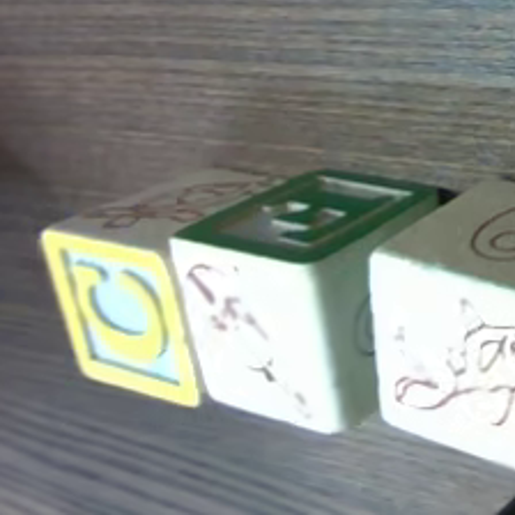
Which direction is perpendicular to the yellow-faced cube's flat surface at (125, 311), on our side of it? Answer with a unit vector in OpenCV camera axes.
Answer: (-0.73, 0.41, -0.55)
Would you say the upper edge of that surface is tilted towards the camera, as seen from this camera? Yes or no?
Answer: Yes
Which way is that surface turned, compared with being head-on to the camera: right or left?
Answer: Left
